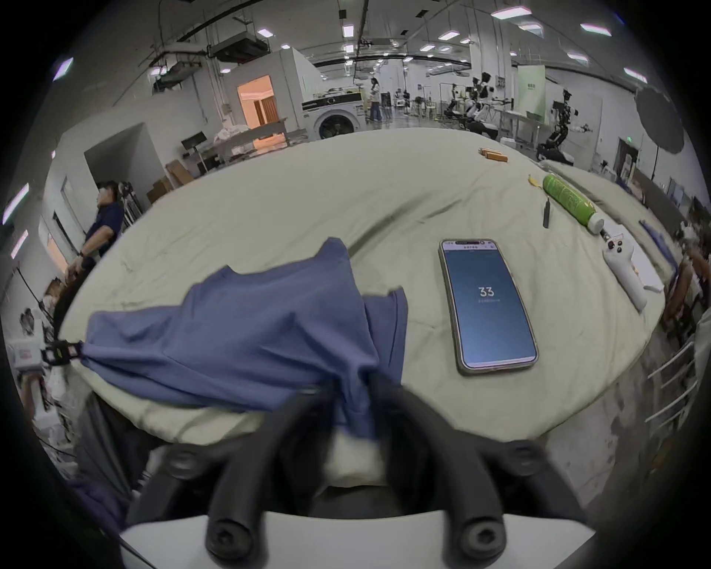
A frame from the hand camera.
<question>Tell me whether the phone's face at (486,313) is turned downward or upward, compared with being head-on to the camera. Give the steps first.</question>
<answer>Normal (right, down, forward): [-0.14, -0.64, -0.75]
Result: Upward.</answer>
